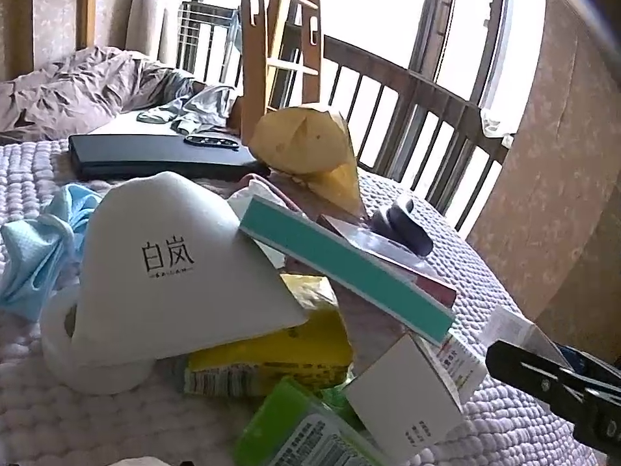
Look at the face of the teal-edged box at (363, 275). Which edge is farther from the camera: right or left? Right.
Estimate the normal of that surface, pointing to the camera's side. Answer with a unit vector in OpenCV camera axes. x=0.18, y=-0.03, z=-0.98
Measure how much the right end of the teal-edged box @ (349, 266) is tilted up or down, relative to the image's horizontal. 31 deg down.
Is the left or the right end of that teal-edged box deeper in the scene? Right.
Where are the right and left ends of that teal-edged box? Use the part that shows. (448, 334) and (241, 209)
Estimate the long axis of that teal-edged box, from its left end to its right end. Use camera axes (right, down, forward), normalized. x=0.89, y=0.44, z=0.14
